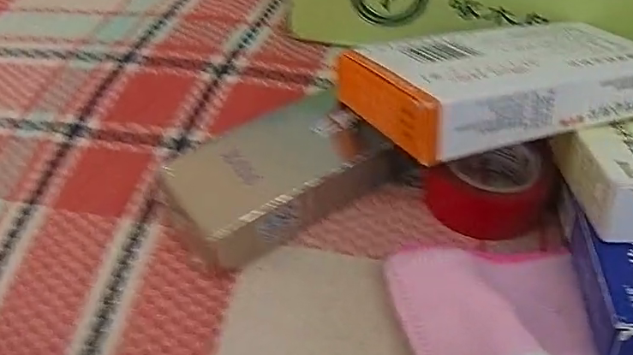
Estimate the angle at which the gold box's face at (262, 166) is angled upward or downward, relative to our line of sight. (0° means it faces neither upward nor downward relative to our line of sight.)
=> Up by 45°
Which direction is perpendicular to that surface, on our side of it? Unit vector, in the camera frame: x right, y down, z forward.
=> [0.03, -0.69, -0.72]
